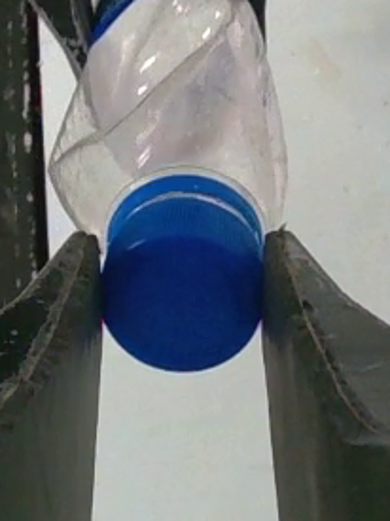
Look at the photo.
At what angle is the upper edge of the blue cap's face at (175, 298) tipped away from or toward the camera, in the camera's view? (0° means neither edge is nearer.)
22° toward the camera

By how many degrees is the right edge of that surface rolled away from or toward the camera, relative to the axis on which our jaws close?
2° toward the camera

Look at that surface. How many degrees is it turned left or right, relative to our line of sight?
3° left

